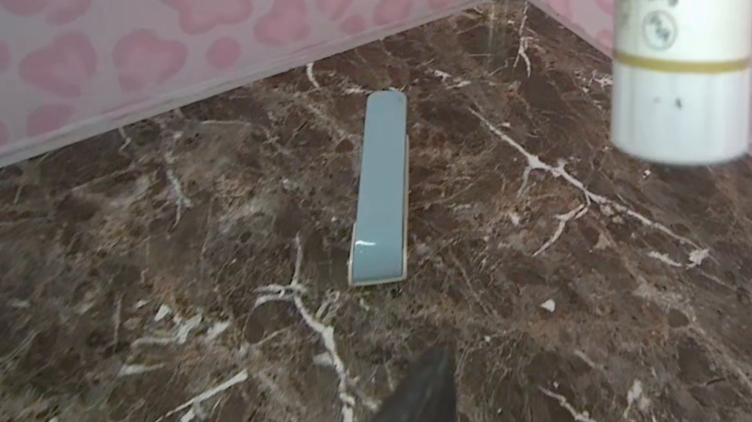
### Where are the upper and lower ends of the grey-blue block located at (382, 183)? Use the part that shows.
(387, 90) and (377, 284)

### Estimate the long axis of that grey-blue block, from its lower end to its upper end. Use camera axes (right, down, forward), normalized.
[0.00, -0.86, 0.51]

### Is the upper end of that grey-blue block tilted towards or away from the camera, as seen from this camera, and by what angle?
Away from the camera by 34°.

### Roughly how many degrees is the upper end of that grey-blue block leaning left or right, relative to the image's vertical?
Right by 3°.

